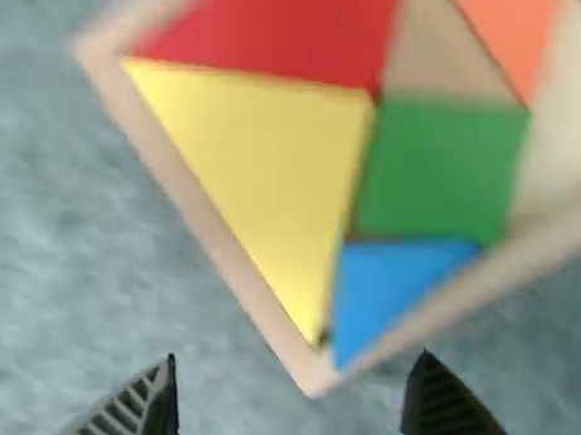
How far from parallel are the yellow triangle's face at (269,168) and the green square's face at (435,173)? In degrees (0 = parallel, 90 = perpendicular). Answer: 2 degrees
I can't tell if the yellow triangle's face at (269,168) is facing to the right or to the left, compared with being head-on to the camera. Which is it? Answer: left
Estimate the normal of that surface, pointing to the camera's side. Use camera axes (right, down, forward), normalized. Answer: x=-0.13, y=0.06, z=-0.99
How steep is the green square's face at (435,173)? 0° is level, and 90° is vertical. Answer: 2 degrees
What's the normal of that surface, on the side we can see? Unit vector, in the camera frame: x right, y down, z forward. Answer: x=-0.09, y=0.05, z=-0.99
